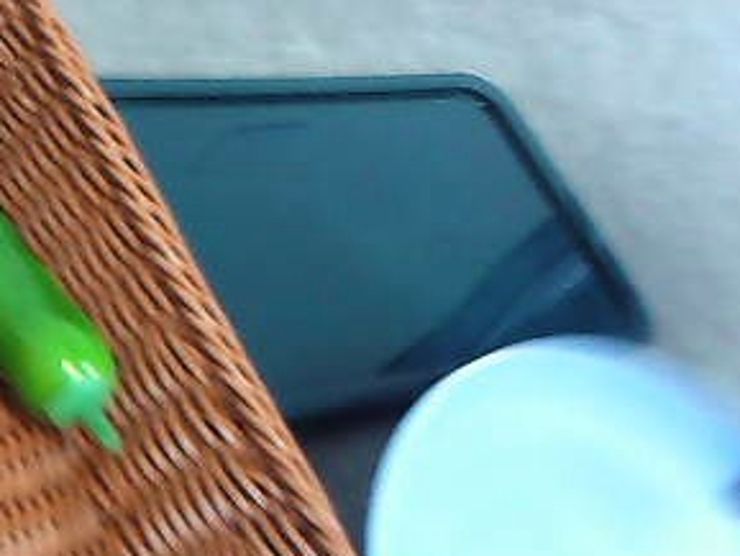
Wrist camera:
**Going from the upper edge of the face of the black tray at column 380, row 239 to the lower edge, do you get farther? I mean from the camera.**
no

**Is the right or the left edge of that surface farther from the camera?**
the right edge

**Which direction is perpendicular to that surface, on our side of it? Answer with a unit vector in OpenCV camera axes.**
(0.54, -0.59, -0.60)

